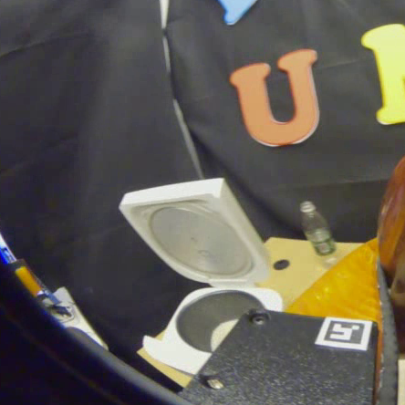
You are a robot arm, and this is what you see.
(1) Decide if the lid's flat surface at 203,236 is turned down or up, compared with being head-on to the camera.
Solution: down
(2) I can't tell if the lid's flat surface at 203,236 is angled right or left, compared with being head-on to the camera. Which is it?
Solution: left
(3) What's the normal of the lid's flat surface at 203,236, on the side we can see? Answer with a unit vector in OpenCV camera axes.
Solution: (-0.39, 0.60, -0.70)
